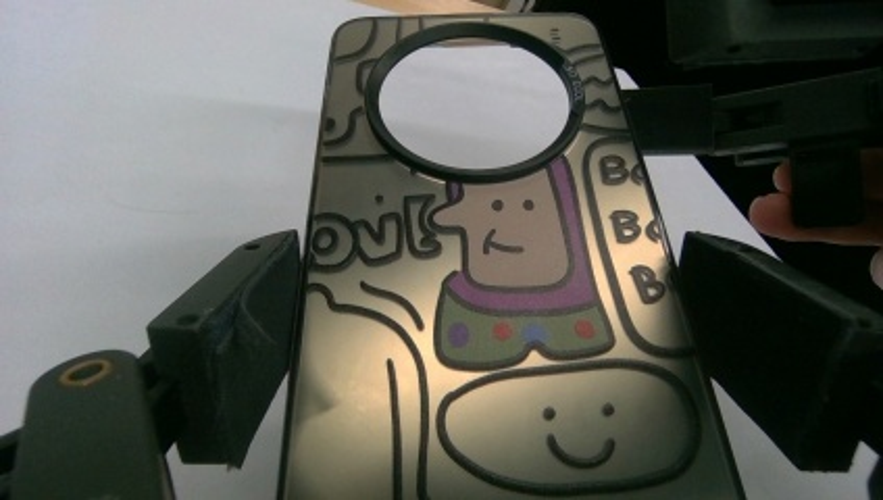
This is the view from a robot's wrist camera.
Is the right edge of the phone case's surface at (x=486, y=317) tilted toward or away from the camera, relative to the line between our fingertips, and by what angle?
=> Toward the camera by 1 deg
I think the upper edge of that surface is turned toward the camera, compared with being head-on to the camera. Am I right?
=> No
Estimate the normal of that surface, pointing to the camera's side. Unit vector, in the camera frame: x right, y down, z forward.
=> x=-0.02, y=-0.44, z=-0.90
